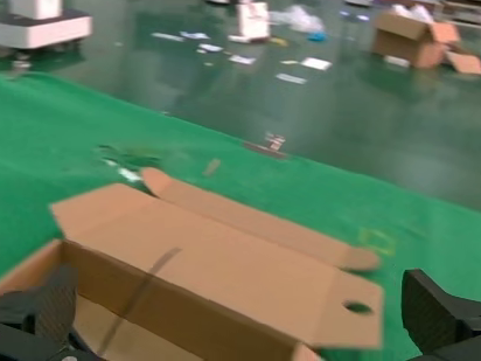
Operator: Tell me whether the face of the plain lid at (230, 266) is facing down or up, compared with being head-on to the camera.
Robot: Up
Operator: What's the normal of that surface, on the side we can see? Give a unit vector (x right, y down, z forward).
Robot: x=0.25, y=-0.93, z=-0.26
